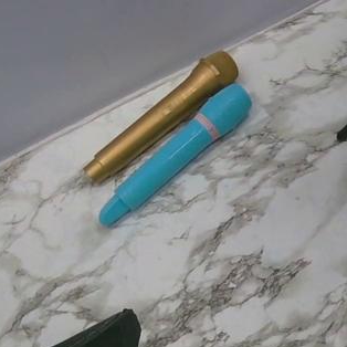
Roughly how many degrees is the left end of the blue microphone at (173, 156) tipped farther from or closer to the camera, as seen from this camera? 6 degrees closer
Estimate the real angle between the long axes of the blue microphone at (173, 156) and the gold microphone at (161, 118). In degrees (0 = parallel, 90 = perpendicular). 4 degrees
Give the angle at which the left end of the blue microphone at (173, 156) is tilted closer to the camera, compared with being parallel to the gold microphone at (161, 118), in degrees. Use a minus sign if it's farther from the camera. 3
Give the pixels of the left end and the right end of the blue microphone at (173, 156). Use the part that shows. (100, 222) and (246, 91)
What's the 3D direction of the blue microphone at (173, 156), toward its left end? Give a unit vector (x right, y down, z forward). x=-0.73, y=0.67, z=-0.08
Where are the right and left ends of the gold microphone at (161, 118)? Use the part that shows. (233, 60) and (89, 177)
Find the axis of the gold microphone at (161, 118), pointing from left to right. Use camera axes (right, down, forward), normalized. x=0.77, y=-0.64, z=0.04
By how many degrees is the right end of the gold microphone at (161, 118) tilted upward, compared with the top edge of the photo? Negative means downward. 39
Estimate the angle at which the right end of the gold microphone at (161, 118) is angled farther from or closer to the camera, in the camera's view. 6 degrees farther
